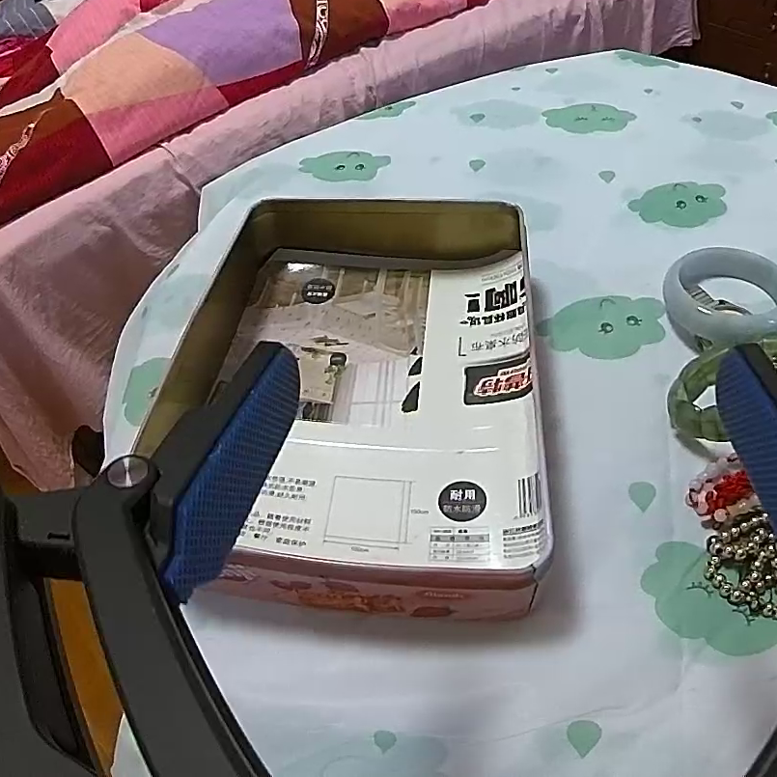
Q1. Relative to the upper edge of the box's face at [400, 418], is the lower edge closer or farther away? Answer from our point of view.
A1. Closer

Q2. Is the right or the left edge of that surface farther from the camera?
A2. Left

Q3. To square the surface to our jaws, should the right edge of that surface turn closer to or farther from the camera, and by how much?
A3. 0 degrees

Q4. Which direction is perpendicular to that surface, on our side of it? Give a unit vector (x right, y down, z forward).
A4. x=-0.12, y=-0.62, z=-0.78

